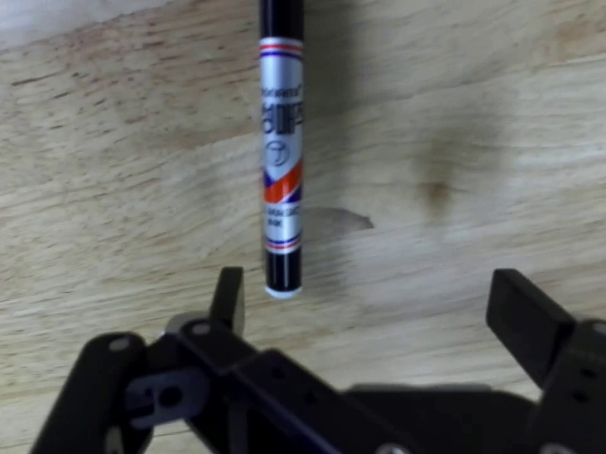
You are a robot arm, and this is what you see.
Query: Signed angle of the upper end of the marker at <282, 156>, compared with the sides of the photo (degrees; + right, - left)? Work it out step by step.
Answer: Ends: upper <282, 0>; lower <282, 298>
Result: 0
